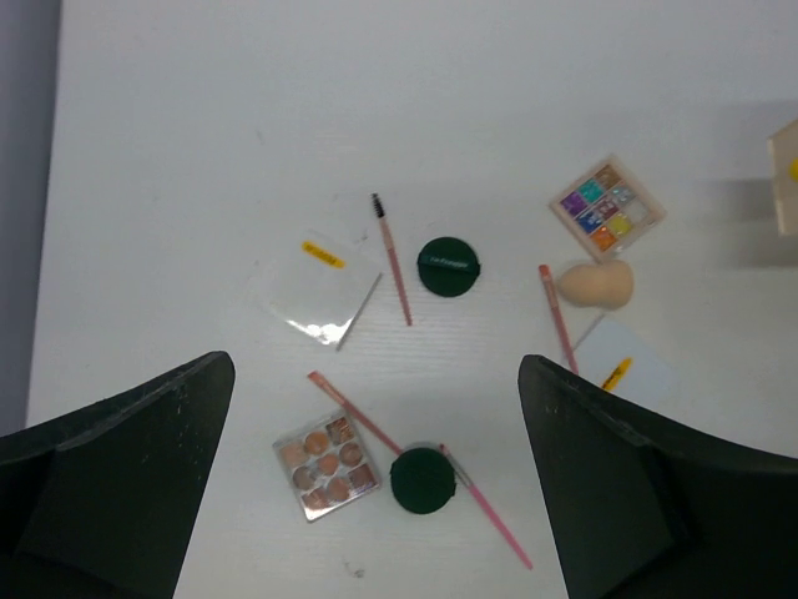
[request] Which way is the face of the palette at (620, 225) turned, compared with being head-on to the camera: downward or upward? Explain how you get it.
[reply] Normal (right, down, forward): [0.00, -0.15, -0.99]
Result: Upward.
